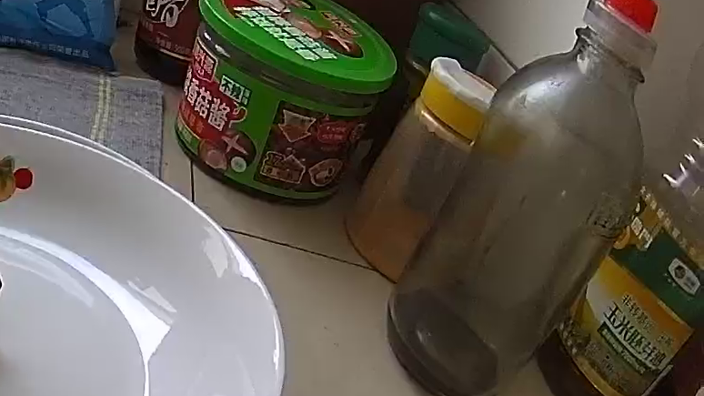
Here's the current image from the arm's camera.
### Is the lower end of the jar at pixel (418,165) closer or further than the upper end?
Further.

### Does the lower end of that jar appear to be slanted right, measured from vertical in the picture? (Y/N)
N

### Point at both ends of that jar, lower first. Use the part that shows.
(363,260) and (468,68)

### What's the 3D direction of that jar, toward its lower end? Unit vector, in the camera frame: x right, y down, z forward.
(-0.47, 0.78, 0.40)

